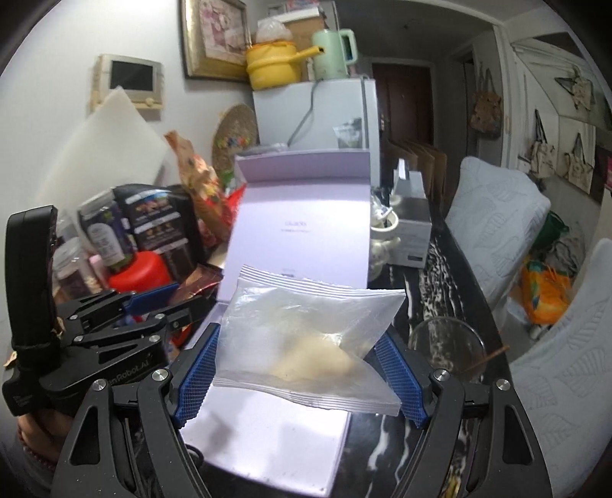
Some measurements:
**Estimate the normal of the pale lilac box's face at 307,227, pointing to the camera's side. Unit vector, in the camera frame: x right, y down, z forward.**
[-0.23, -0.36, -0.90]

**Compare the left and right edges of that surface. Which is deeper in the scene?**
left

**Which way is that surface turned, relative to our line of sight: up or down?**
up

